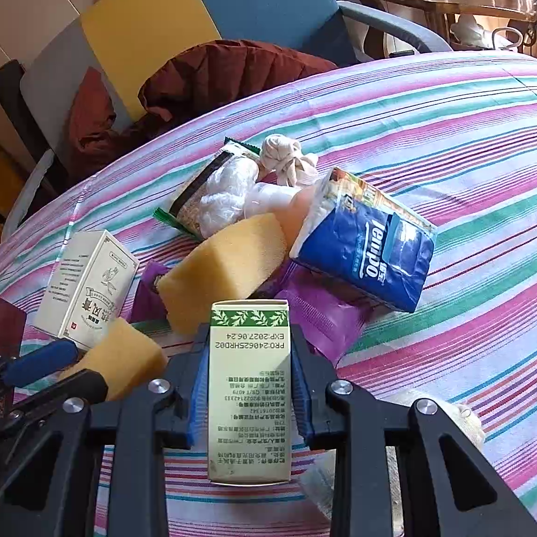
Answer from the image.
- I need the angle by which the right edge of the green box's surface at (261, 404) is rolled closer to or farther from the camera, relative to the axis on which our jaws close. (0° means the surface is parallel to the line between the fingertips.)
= Closer by 4°.
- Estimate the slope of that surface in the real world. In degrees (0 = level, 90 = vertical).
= 18°.
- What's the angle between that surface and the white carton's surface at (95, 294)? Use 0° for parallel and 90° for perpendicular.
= 71°.
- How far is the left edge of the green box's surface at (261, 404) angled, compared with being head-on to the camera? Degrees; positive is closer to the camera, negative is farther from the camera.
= -1
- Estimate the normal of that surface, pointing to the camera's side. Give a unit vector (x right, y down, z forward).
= x=0.00, y=-0.44, z=-0.90
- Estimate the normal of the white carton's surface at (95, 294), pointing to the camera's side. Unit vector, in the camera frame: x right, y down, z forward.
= x=0.94, y=0.00, z=-0.35
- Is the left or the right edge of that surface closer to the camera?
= Left.
